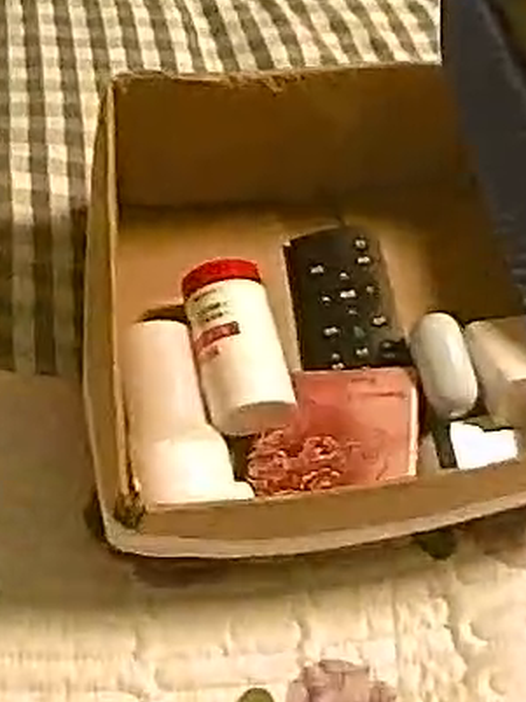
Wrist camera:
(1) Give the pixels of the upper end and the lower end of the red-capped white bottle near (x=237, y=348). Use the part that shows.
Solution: (x=214, y=260) and (x=260, y=436)
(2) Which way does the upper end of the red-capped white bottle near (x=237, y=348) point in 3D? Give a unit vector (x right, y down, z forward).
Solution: (-0.23, -0.87, 0.44)
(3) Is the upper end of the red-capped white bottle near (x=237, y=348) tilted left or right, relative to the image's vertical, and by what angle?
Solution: left by 15°
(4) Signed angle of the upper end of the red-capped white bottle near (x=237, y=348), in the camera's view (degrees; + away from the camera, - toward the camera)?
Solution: 27
